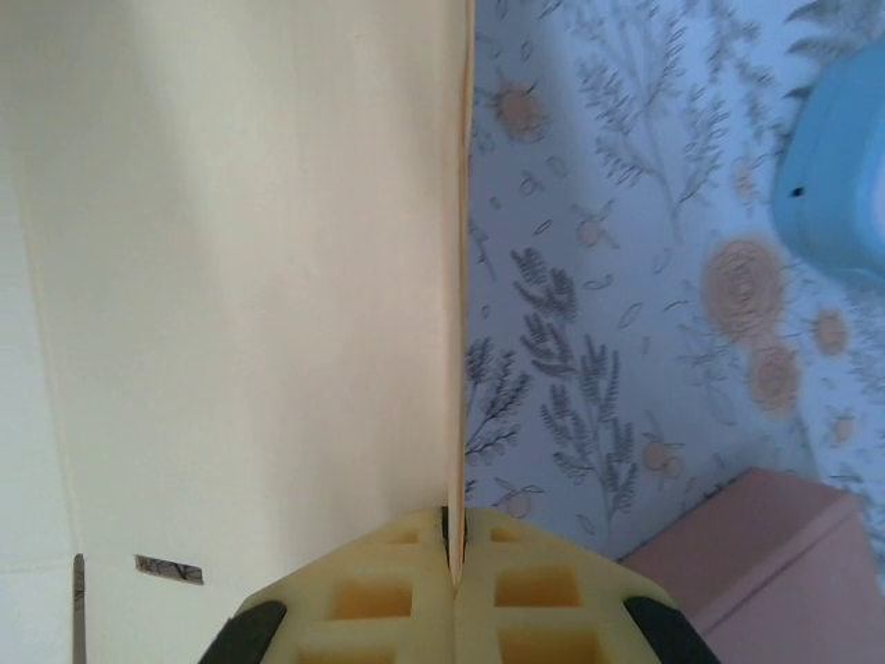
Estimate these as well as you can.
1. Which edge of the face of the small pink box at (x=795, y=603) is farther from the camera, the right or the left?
Right.
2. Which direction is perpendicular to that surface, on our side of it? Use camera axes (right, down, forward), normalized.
x=0.32, y=0.02, z=-0.95
